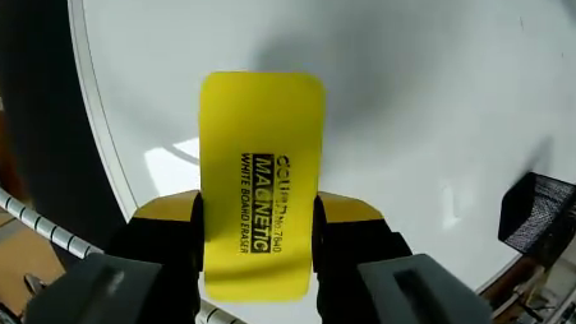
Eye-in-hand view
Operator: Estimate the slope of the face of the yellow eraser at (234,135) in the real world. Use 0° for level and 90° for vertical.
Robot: 7 degrees.
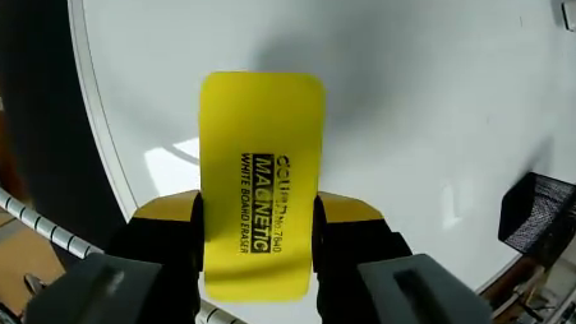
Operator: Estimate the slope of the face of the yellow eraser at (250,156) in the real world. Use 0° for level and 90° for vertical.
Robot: 11 degrees.
